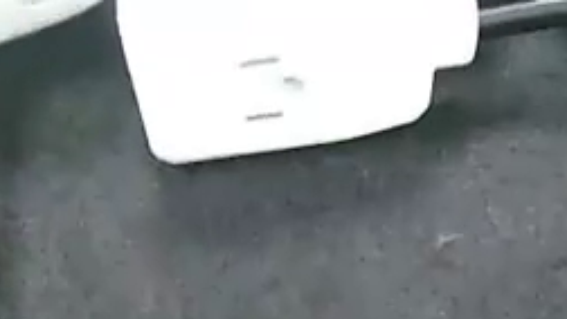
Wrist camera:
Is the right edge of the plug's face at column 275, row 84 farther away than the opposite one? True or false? true
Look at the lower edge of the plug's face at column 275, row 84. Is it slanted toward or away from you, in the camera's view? away
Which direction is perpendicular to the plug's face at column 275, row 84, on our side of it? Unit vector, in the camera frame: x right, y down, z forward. [0.14, 0.73, -0.67]
